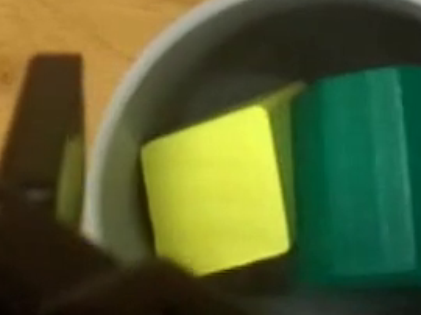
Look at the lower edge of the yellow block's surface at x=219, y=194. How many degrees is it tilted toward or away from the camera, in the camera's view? away from the camera by 14 deg
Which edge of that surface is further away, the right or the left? the left edge
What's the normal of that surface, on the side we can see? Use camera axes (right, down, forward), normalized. [-0.22, 0.21, -0.95]
